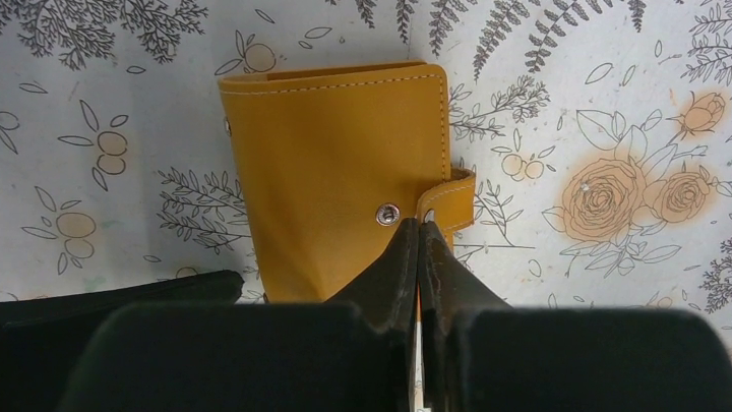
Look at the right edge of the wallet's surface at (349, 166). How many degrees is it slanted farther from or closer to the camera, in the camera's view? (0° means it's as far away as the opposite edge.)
0°
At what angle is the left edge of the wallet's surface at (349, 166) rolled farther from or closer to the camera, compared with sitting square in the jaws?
closer by 9°
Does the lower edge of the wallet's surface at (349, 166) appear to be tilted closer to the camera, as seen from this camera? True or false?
false
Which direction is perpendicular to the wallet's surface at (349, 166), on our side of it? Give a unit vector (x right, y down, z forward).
x=0.04, y=0.40, z=-0.91
